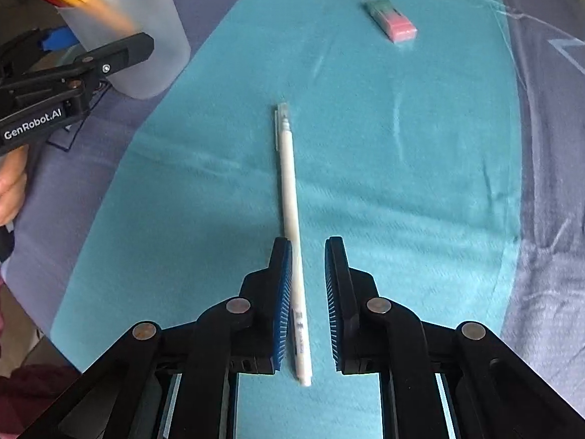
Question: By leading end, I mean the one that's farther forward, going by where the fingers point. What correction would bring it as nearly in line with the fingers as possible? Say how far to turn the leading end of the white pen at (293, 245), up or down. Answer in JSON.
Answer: {"turn": "down", "degrees": 49}

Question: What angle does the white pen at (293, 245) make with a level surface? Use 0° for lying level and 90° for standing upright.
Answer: 0 degrees

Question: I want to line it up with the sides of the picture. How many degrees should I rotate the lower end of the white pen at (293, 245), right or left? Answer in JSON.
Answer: {"turn": "left", "degrees": 5}

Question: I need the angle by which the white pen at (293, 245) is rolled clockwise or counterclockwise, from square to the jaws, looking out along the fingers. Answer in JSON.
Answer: {"direction": "counterclockwise", "degrees": 8}

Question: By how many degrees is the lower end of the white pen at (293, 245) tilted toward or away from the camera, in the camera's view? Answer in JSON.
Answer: {"direction": "toward", "degrees": 15}

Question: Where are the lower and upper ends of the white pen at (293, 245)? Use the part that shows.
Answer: (307, 386) and (282, 102)

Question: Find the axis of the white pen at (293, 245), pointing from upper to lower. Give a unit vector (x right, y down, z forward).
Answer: x=0.08, y=0.96, z=-0.29

